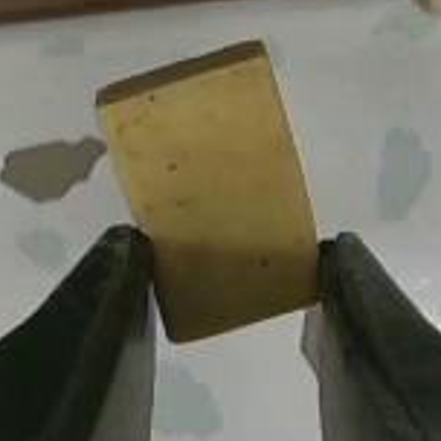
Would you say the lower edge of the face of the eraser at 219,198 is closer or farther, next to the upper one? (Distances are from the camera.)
Farther.
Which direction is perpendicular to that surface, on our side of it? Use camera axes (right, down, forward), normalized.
[-0.01, 0.27, -0.96]
